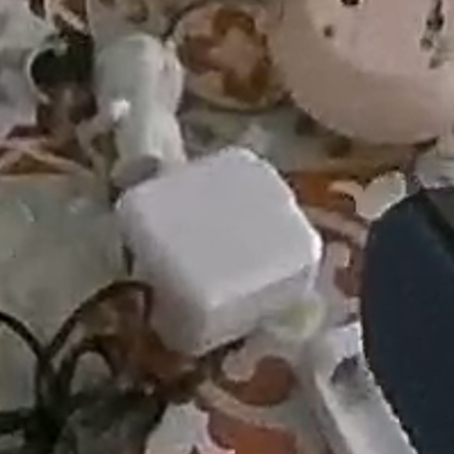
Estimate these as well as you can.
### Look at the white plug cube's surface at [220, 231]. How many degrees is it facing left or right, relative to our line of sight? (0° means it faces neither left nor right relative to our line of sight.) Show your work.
Normal (right, down, forward): [0.14, -0.60, -0.79]
Result: right by 10°

